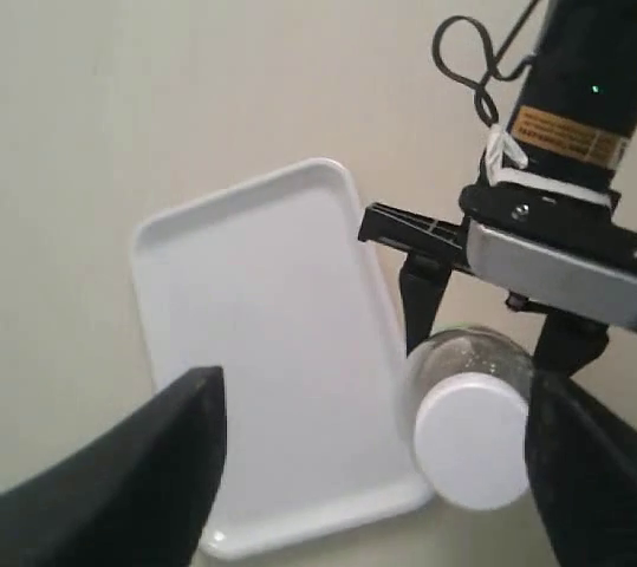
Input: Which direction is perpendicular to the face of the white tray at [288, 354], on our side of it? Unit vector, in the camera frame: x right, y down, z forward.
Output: x=-0.32, y=-0.10, z=-0.94
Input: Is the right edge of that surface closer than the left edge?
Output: yes
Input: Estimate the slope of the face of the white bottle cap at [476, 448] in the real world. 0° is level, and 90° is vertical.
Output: 5°
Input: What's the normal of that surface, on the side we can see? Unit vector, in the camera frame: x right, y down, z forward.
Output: x=-0.27, y=-0.17, z=-0.95
